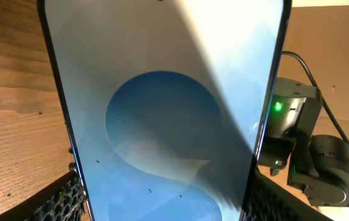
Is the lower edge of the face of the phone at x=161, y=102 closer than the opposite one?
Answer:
No.
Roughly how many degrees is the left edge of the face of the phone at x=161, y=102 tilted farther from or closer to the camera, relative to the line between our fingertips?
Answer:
3 degrees farther from the camera.
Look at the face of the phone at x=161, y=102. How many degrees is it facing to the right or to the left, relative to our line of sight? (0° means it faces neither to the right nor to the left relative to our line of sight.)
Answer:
5 degrees to the left.
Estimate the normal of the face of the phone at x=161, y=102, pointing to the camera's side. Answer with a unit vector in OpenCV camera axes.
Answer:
(-0.02, 0.38, -0.93)
